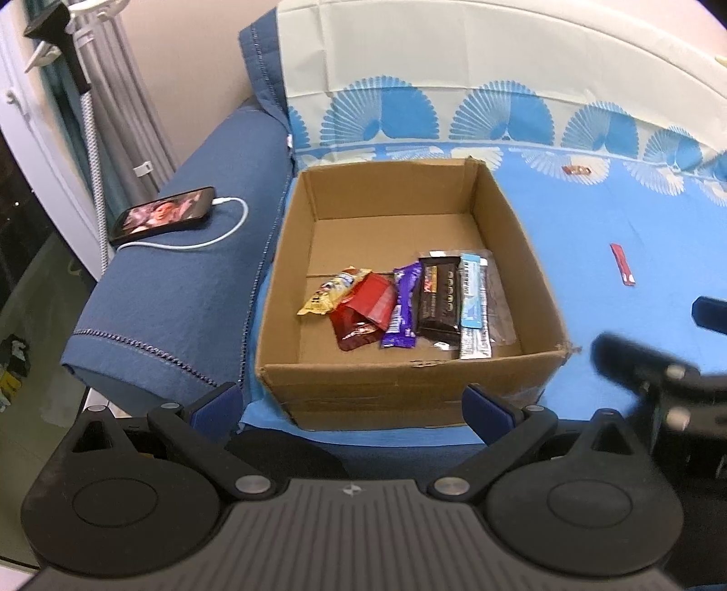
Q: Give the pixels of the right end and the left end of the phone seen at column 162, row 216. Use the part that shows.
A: column 217, row 200 and column 108, row 235
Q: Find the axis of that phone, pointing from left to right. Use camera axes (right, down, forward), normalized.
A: x=0.97, y=-0.20, z=0.14
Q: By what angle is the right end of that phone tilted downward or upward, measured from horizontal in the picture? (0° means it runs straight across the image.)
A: 18° upward.
